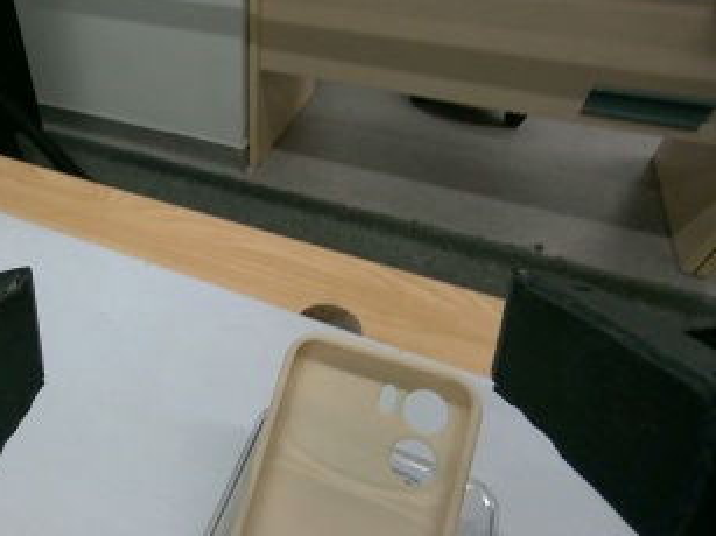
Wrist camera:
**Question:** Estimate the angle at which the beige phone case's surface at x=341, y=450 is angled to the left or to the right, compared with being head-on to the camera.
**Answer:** 3° right

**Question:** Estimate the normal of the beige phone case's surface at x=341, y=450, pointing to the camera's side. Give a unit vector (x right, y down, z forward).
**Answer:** (0.08, -0.27, -0.96)

